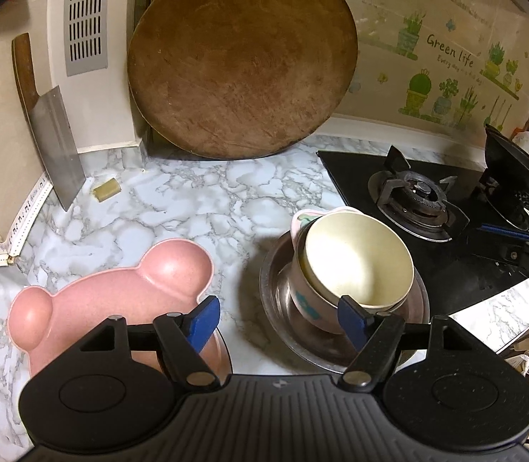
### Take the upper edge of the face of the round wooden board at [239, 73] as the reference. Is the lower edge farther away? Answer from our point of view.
Yes.

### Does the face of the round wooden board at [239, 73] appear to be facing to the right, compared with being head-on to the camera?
Yes.

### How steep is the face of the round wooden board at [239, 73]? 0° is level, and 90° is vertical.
87°.

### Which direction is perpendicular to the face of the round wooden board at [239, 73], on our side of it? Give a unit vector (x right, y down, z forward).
x=0.27, y=0.75, z=-0.61

